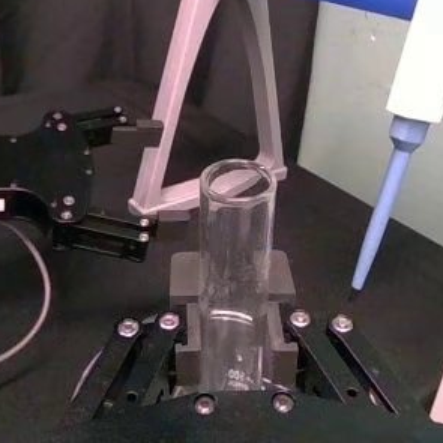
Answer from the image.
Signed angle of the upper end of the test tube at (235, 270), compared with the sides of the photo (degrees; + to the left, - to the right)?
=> -1
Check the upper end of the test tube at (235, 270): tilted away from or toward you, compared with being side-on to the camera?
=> Toward me
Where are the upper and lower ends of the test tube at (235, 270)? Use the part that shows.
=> (238, 159) and (232, 392)
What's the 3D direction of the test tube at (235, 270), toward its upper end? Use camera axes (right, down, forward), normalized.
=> [0.02, -0.89, -0.46]
